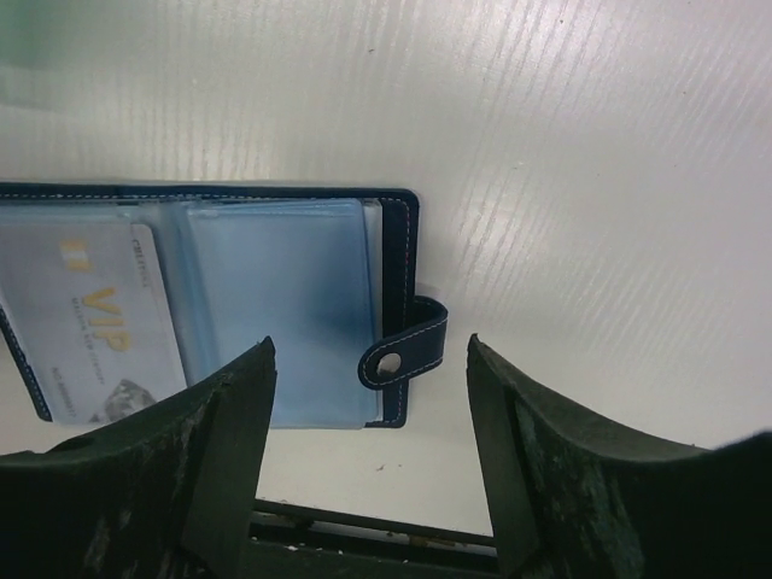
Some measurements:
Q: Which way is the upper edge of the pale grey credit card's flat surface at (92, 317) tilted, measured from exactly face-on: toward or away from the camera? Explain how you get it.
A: Normal (right, down, forward): [-0.03, 0.44, -0.90]
Result: Toward
